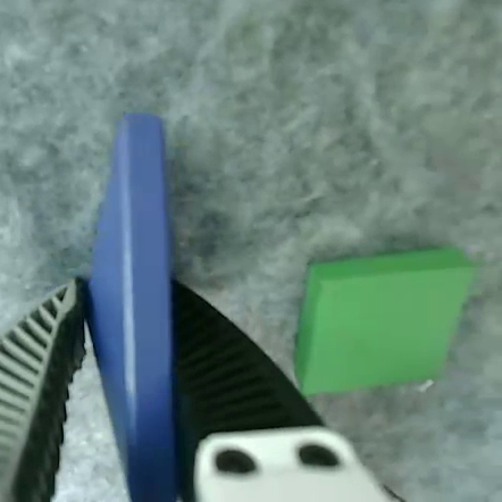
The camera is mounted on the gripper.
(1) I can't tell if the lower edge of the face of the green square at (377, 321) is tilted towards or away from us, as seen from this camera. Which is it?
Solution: away from us
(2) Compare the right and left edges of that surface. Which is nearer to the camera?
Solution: the left edge
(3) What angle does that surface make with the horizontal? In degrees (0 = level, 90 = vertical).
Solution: 1 degree
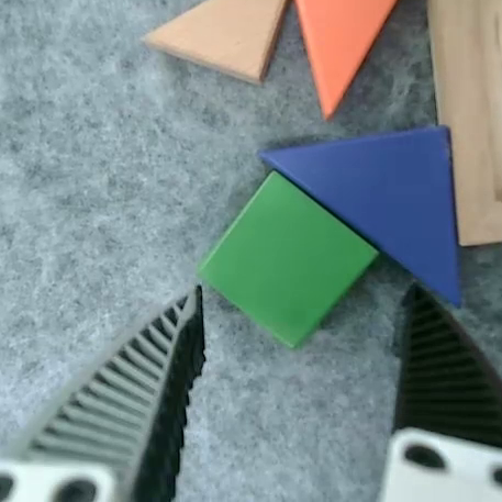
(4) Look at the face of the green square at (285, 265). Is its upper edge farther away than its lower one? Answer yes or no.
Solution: no
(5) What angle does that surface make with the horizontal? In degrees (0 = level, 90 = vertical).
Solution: 1 degree
